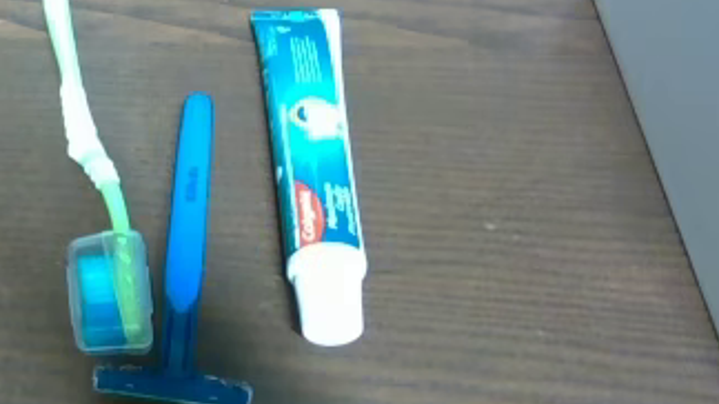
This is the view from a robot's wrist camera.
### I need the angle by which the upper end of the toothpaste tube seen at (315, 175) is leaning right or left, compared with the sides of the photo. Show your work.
Ends: upper (295, 2); lower (334, 345)
Result: 7° left

